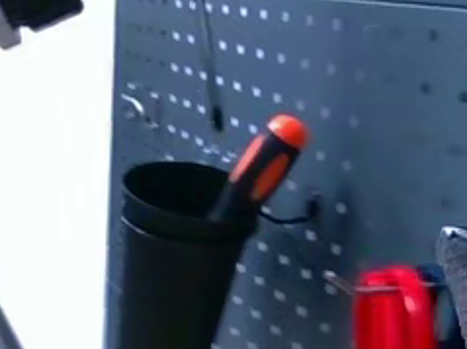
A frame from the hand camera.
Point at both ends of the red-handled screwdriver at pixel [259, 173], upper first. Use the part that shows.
[298, 119] and [221, 226]
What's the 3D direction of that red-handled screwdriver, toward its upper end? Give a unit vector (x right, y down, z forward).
[0.56, -0.80, -0.24]
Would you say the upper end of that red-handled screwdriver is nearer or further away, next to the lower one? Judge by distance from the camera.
Nearer
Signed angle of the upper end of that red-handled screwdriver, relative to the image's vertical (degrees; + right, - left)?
36
